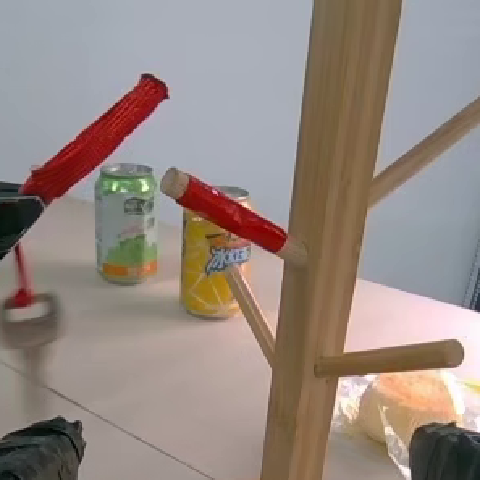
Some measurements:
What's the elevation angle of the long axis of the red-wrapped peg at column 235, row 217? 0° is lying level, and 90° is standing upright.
29°
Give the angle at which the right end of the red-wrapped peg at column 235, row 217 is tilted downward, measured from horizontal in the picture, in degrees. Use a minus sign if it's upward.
29
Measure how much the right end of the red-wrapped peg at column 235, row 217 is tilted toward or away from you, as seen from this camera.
47° away from me
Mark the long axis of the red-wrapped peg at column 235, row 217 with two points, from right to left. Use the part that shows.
column 308, row 258 and column 163, row 177
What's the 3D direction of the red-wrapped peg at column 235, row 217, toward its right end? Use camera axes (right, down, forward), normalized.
[0.60, 0.31, 0.74]
